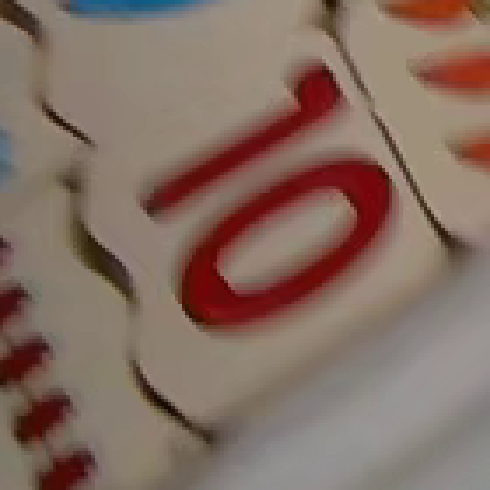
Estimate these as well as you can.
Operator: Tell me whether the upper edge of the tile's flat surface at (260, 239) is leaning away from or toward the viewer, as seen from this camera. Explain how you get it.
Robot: Normal (right, down, forward): x=-0.46, y=-0.39, z=-0.80
Result: away
